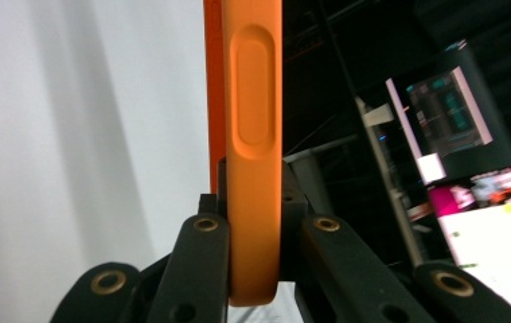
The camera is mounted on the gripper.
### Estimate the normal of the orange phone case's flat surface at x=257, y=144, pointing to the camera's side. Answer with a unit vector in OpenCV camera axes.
x=0.10, y=0.20, z=-0.97

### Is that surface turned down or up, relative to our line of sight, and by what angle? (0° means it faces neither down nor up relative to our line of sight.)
down by 9°

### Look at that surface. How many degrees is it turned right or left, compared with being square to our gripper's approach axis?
0°

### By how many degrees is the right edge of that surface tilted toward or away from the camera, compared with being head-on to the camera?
away from the camera by 6°

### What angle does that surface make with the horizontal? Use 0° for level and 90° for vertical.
65°

